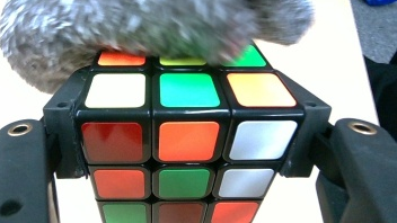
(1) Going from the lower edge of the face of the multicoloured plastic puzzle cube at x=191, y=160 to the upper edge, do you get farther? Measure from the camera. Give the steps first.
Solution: Normal (right, down, forward): x=0.15, y=0.59, z=-0.80
Result: No.
